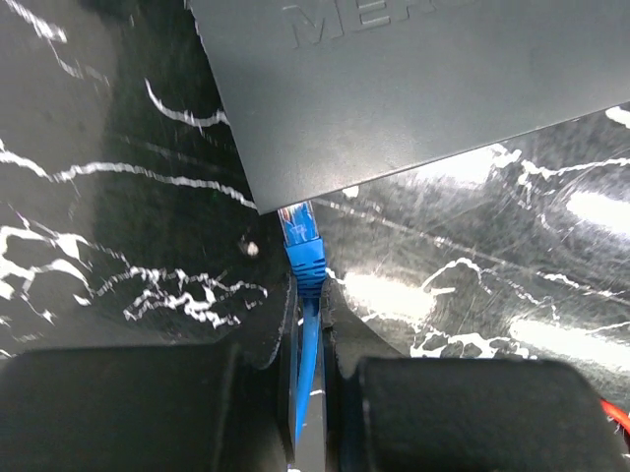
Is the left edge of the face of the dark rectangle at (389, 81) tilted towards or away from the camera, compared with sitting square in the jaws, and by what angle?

4 degrees towards

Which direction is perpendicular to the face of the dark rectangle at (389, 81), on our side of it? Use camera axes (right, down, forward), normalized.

[0.07, 0.15, -0.99]

